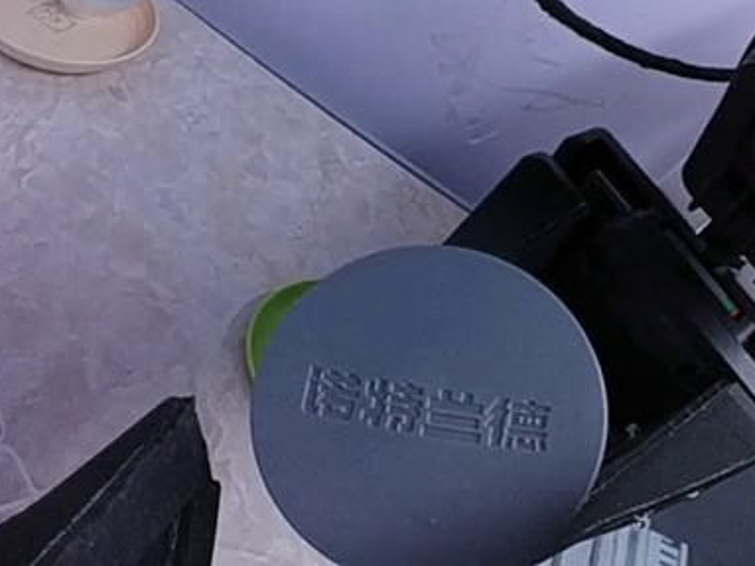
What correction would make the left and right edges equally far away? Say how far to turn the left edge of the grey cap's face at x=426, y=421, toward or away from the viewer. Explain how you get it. Normal (right, down, forward): x=-0.13, y=-0.23, z=-0.97
Result: Turn it 4° toward the viewer
